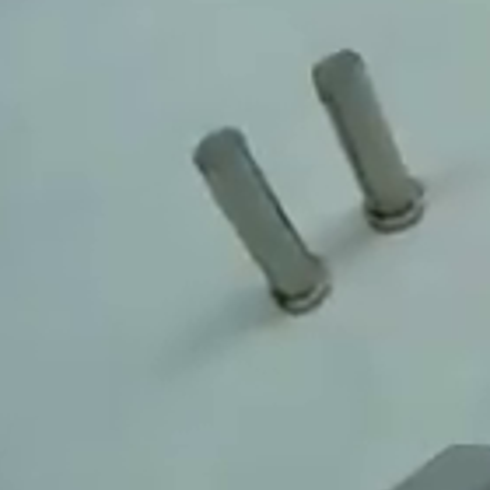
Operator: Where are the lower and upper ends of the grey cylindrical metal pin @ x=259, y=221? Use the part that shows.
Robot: x=315, y=304 and x=208, y=134
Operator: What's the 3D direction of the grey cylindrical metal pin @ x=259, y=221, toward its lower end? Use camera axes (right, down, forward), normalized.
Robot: x=0.46, y=0.66, z=0.59
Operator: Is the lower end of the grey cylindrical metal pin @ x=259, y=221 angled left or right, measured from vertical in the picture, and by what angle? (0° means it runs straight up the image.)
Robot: 32 deg right
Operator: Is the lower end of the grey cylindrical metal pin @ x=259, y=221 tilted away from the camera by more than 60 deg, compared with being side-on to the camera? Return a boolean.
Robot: False
